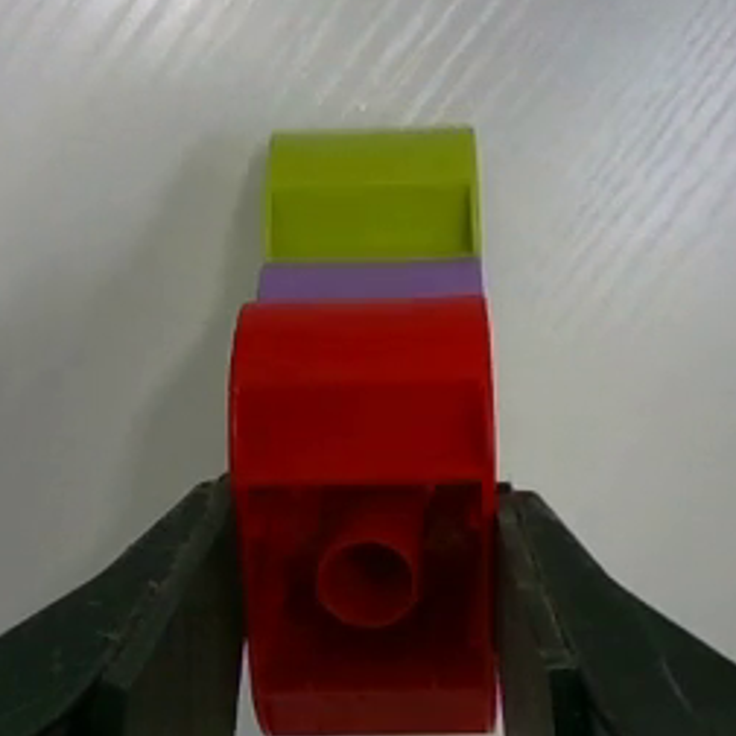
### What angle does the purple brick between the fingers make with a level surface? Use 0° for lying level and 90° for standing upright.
16°.

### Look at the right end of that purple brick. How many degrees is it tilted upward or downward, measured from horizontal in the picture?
1° up.

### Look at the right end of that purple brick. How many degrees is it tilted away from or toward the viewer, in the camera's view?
6° toward.

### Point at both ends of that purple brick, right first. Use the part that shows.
(x=480, y=278) and (x=258, y=282)

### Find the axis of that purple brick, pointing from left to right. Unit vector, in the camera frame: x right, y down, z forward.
[0.99, -0.01, -0.11]

